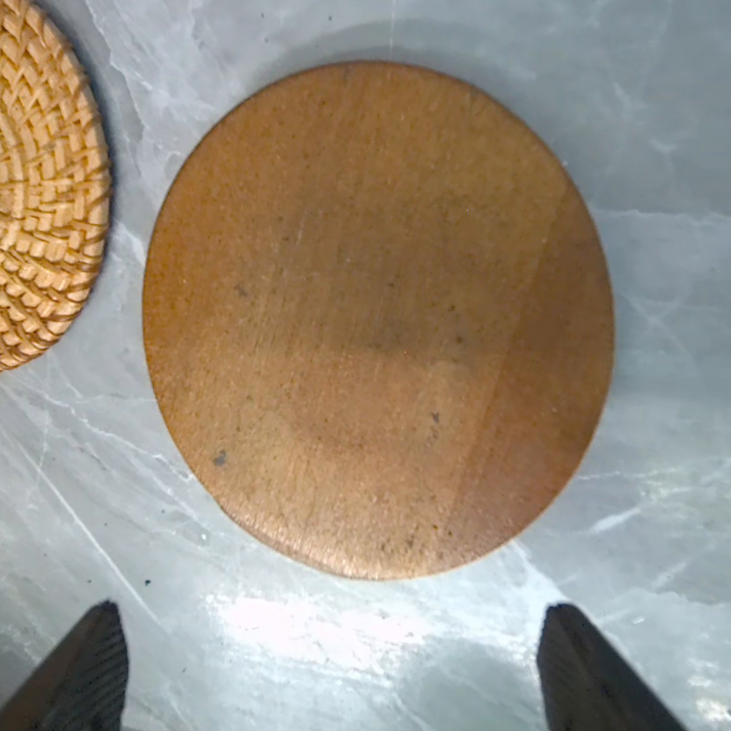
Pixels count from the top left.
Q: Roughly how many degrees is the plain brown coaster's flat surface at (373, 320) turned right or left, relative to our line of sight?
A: 13 degrees left
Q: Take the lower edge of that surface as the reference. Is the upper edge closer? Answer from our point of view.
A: yes
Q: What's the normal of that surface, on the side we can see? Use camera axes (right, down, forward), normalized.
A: x=-0.24, y=0.23, z=-0.94
